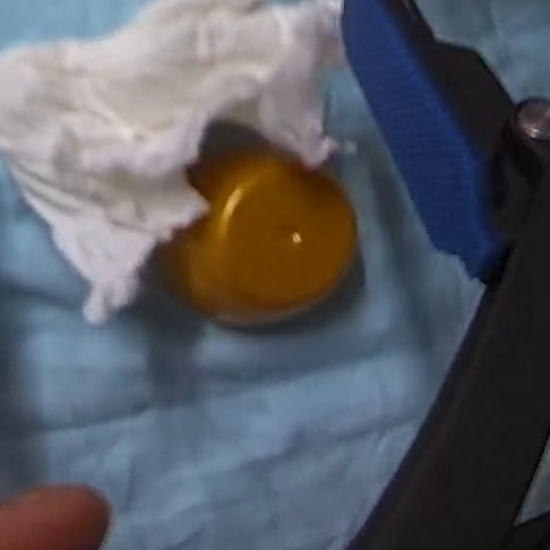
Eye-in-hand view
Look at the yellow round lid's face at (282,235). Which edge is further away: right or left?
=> right
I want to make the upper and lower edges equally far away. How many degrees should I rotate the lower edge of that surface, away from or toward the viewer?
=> turn it 1 degree toward the viewer
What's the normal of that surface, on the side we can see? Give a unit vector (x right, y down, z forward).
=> x=0.39, y=0.07, z=-0.92
